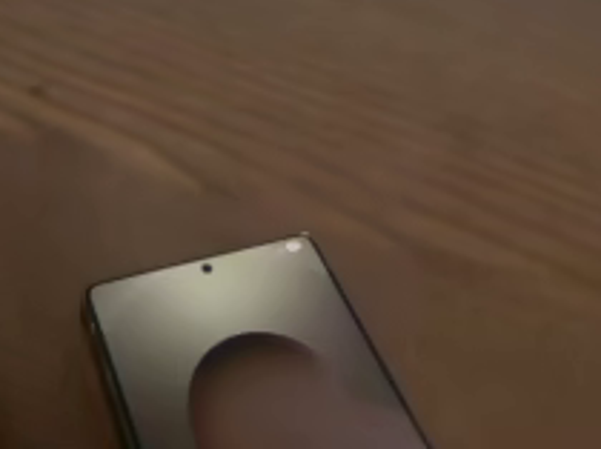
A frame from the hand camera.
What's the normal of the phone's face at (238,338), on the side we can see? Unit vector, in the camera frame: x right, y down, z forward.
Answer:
[0.24, -0.62, -0.75]
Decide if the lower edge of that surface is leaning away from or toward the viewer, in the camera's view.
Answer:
toward
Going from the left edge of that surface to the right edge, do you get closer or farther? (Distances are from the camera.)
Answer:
farther
